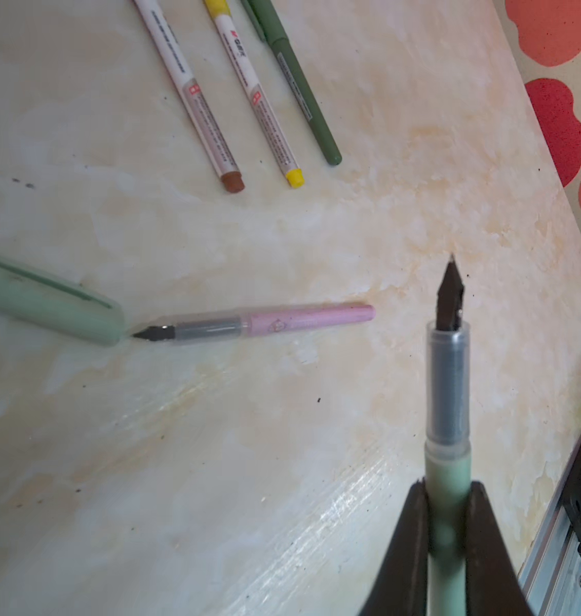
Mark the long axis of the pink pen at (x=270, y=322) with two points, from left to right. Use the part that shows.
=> (x=133, y=337) and (x=375, y=311)
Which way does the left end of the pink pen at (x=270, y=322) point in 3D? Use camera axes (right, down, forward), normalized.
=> (-0.93, 0.08, -0.37)
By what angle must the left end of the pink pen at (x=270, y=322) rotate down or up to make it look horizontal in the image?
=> Turn it 6° up.
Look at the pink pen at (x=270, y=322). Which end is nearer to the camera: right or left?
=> The left end.
